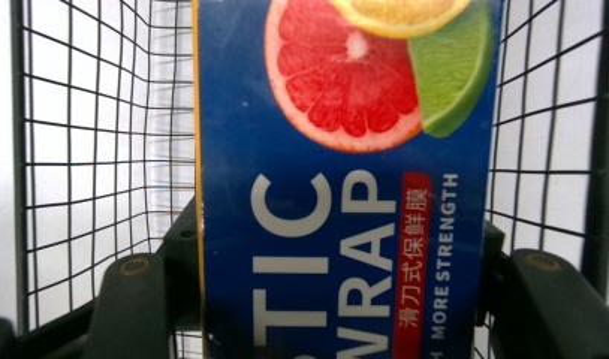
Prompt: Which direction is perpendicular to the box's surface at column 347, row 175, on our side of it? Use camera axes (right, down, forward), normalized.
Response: [0.02, 0.13, -0.99]

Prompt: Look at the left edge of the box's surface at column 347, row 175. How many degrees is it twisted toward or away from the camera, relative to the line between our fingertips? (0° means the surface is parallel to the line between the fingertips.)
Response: 2° away from the camera

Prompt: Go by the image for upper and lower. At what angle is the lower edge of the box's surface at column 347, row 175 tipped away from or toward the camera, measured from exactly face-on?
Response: 7° away from the camera

